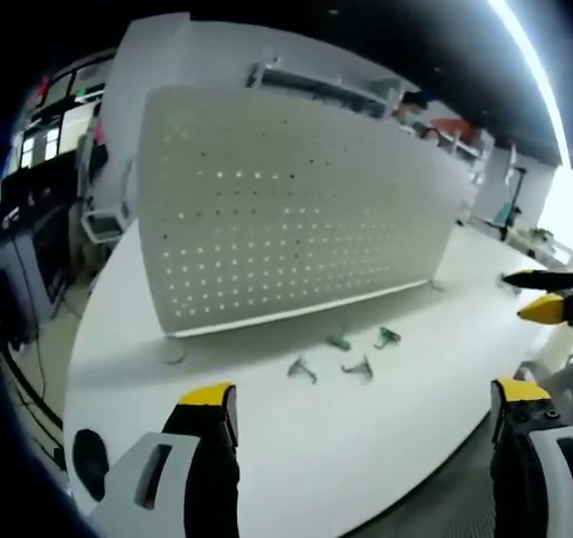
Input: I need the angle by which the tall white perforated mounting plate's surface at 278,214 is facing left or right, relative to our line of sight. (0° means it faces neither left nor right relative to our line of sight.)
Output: 20° right
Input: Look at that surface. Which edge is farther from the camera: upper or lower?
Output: lower
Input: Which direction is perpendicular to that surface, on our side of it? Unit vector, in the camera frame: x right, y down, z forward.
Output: (0.37, 0.48, -0.80)
